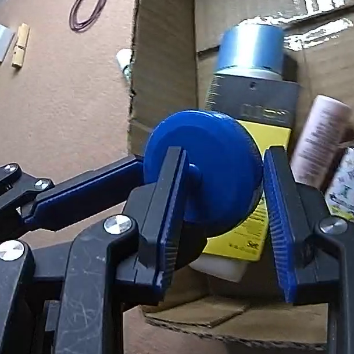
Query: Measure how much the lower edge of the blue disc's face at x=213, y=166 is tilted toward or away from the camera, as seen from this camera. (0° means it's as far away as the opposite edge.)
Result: 5° away
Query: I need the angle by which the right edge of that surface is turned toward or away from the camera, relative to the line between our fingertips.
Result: 24° toward
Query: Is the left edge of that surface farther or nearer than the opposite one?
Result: farther
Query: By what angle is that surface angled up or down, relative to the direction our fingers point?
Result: 26° up
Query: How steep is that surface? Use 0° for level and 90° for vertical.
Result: 12°
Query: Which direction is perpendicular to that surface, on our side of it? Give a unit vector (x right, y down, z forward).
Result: [-0.52, 0.10, -0.85]
